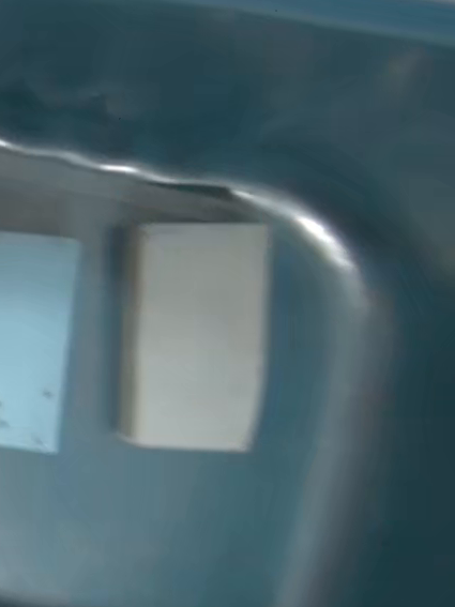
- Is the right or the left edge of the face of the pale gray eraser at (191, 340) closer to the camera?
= left
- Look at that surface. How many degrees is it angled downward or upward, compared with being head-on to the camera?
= 6° down
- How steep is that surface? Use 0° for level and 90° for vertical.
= 2°
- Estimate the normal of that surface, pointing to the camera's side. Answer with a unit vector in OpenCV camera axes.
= [0.47, 0.06, -0.88]
